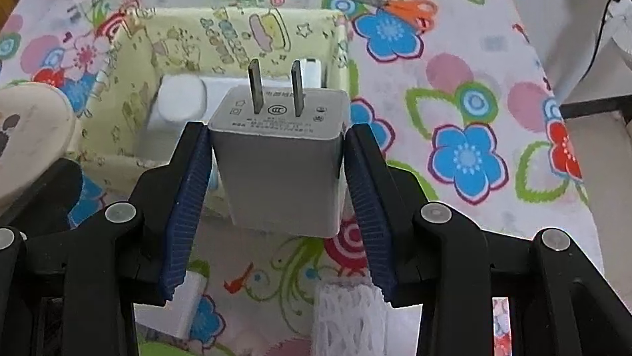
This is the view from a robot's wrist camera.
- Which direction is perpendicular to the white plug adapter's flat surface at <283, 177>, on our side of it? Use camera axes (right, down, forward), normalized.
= (-0.09, 0.76, -0.65)
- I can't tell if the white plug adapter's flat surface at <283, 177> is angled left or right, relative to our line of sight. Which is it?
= left
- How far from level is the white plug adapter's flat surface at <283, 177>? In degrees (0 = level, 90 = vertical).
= 73°
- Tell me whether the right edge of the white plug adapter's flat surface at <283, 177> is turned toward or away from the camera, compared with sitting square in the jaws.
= toward
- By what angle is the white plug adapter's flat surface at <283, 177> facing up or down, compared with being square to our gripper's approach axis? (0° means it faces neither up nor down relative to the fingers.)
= down by 15°
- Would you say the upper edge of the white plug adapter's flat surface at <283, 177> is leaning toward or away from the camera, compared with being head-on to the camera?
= toward
